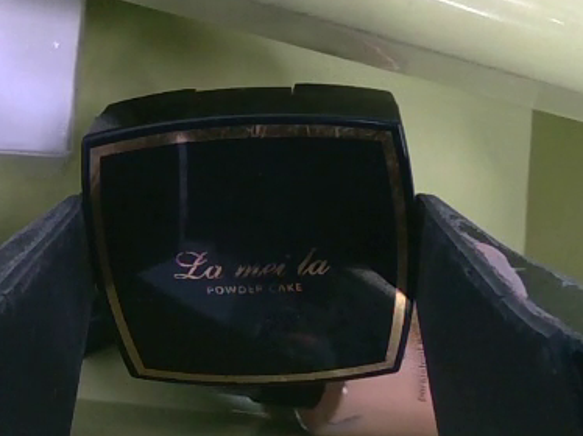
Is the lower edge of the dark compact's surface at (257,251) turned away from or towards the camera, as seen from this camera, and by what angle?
Away by 24 degrees.
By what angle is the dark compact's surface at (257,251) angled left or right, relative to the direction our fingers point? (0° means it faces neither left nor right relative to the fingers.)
Right by 2 degrees.
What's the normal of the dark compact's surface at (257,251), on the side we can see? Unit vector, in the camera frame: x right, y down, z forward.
(0.07, 0.36, -0.93)
